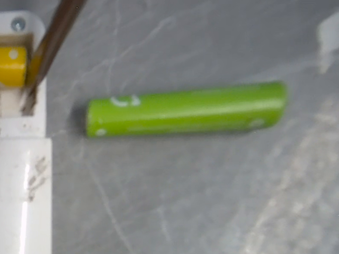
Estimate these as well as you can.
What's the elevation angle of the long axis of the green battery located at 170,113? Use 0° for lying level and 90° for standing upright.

3 degrees

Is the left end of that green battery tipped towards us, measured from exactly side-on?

yes

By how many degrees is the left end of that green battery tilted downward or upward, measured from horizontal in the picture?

down by 4 degrees

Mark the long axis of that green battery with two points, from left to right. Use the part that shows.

86,119 and 285,104

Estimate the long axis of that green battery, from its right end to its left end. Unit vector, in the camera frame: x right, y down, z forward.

(-0.96, -0.03, -0.29)

